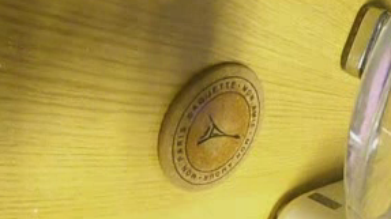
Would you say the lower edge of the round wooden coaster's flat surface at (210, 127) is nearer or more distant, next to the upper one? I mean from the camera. more distant
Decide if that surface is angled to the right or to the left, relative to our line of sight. right
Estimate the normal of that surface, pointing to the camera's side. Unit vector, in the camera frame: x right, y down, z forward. [0.69, 0.30, -0.66]
